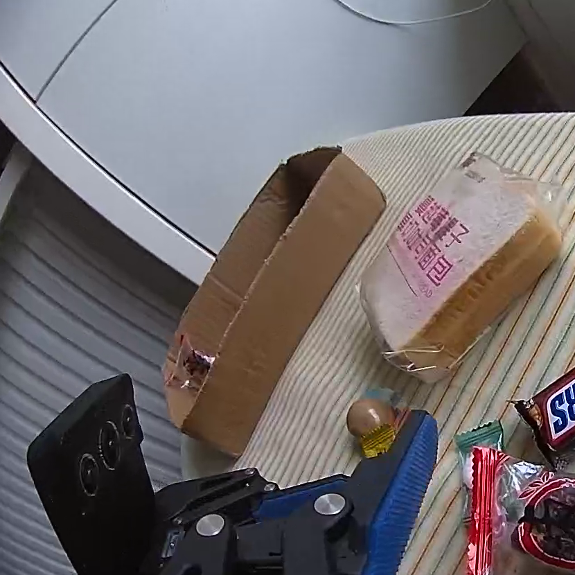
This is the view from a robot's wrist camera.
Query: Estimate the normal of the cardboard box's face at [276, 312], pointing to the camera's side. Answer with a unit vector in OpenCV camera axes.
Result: (0.44, 0.27, -0.86)
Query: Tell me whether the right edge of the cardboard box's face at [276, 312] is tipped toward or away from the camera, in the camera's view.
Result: Away
